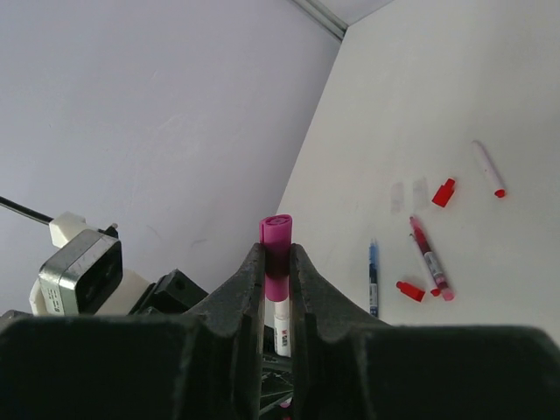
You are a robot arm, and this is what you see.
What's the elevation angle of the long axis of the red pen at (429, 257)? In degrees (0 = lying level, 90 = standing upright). 1 deg
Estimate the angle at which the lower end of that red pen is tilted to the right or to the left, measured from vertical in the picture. 25 deg to the right
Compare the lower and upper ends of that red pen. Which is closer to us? the lower end
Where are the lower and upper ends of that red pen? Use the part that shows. (449, 300) and (410, 216)
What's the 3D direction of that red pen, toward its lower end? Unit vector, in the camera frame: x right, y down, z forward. [0.07, 0.70, -0.71]
